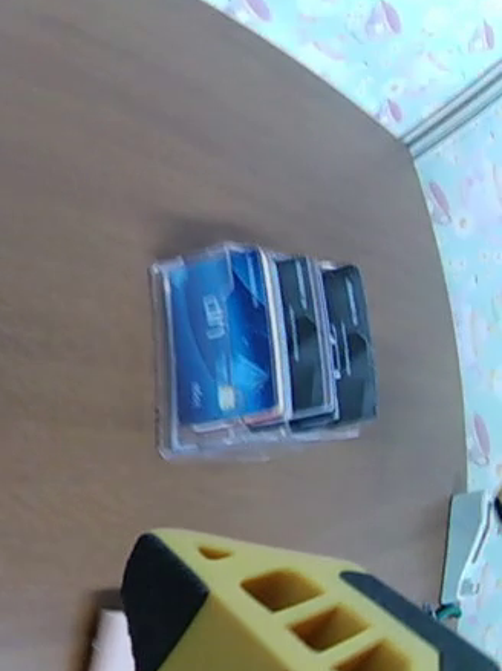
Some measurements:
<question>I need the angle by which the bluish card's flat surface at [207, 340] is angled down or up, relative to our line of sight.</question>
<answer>up by 11°</answer>
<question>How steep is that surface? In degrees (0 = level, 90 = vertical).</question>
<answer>71°</answer>
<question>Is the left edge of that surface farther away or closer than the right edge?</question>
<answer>farther away</answer>
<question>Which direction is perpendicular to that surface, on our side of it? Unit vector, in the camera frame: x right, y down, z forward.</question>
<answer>x=-0.35, y=-0.17, z=-0.92</answer>
